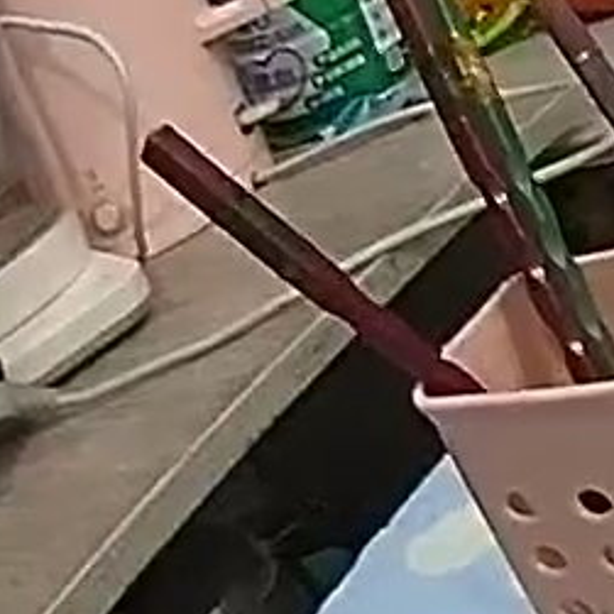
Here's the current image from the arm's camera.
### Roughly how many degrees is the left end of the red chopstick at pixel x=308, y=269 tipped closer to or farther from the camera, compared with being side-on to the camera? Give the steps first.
Ends: left x=147, y=135; right x=472, y=401
Axis, right to left (right, down, forward): [-0.78, -0.59, -0.18]
Result: 10 degrees closer.

